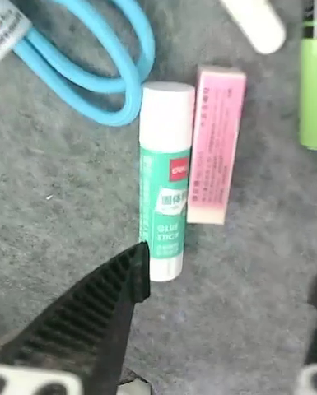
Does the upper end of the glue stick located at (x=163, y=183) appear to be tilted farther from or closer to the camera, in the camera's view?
closer to the camera

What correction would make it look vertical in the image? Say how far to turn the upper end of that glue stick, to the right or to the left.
turn it to the left by 2°

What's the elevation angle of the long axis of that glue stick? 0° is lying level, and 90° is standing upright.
4°

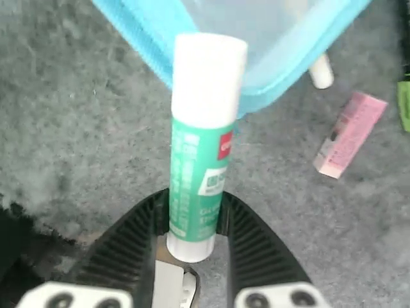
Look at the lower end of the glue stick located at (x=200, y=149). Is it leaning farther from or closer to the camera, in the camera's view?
farther from the camera

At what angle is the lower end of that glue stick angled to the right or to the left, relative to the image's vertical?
to the left by 5°

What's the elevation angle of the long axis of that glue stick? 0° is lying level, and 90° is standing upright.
8°

